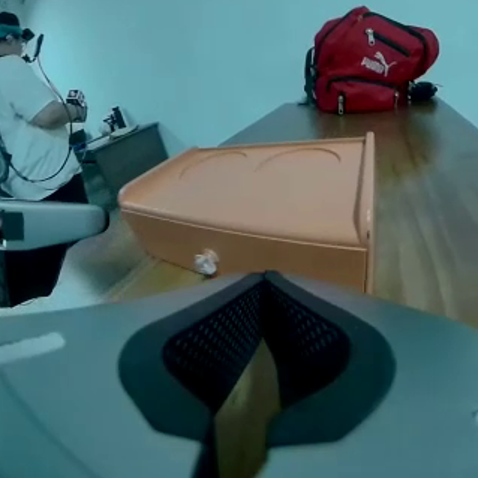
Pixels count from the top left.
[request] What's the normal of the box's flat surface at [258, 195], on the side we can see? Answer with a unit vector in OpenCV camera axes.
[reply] [-0.28, -0.71, -0.65]
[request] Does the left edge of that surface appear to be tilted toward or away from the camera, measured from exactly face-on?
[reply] away from the camera
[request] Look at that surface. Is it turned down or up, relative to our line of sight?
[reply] up
